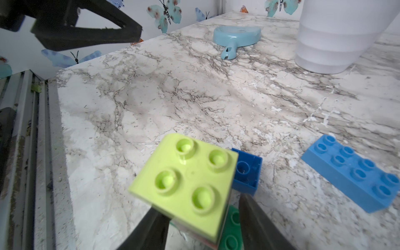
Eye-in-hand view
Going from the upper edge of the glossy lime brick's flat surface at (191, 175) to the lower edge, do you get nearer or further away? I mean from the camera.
nearer
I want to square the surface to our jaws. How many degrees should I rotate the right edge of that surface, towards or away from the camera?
turn it away from the camera by 4 degrees
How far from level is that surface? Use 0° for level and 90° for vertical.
6 degrees
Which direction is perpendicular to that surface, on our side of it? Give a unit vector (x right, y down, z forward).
[-0.08, -0.59, -0.80]
